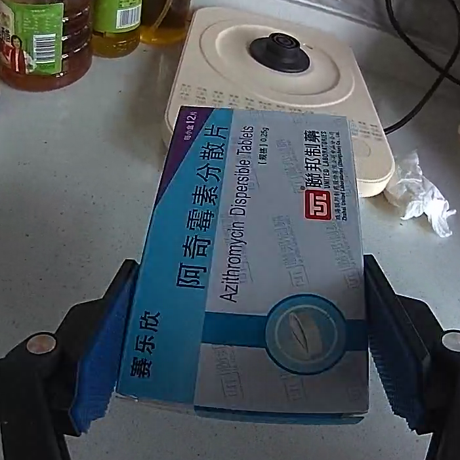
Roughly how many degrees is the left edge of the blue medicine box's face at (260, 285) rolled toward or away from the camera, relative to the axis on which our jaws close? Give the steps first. Normal (right, down, forward): [-0.01, -0.46, -0.89]
Line between the fingertips: [1.00, 0.01, -0.03]
Result: toward by 1 degree
